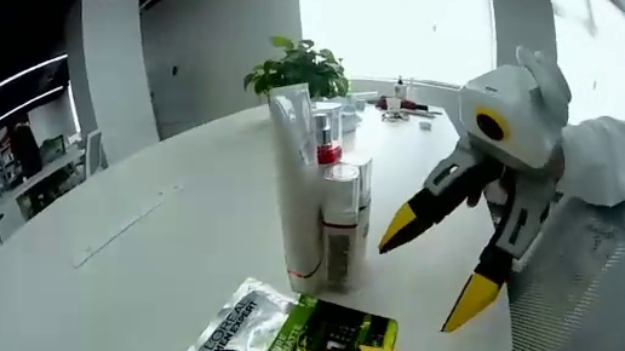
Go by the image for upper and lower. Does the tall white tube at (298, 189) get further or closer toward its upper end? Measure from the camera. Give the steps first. Ends: upper (288, 85); lower (307, 293)
Axis, lower to upper (right, down, forward): x=-0.06, y=-0.92, z=-0.39
Result: Closer.
